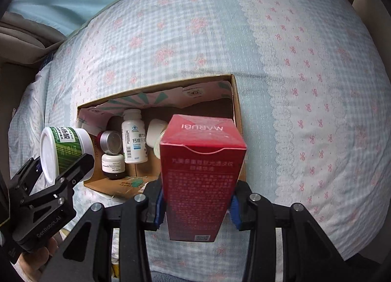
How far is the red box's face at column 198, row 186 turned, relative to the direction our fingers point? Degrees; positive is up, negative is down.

-8

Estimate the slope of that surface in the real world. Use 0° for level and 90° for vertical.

27 deg

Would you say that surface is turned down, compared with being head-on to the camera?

yep

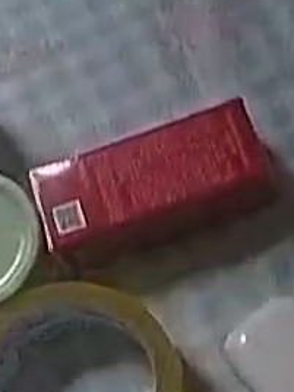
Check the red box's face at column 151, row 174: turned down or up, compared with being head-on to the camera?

up

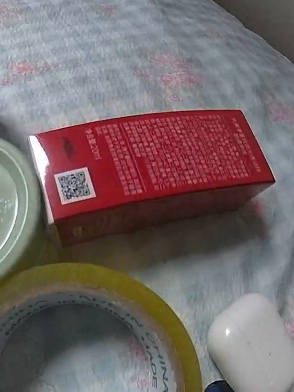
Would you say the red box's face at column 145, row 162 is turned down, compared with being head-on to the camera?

nope

